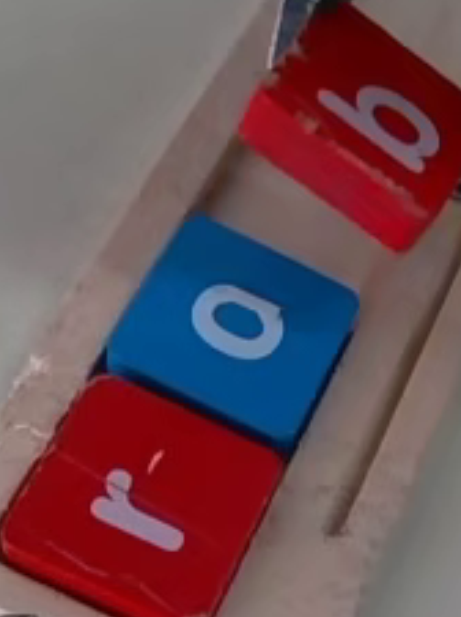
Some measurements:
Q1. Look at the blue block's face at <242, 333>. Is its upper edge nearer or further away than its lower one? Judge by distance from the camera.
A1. Further away.

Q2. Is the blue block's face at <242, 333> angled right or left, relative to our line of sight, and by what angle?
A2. Right by 10 degrees.

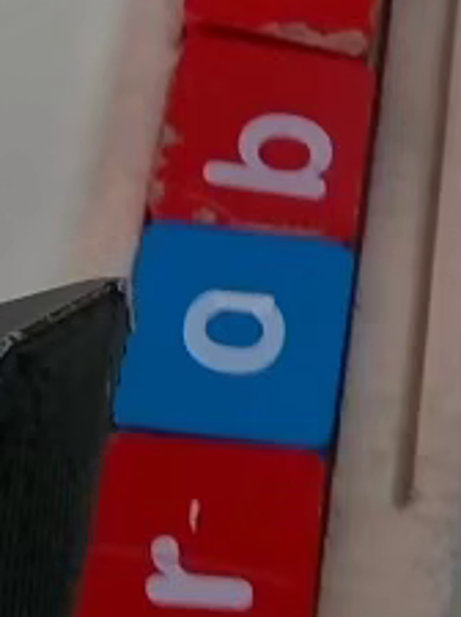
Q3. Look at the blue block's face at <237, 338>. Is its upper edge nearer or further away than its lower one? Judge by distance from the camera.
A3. Further away.

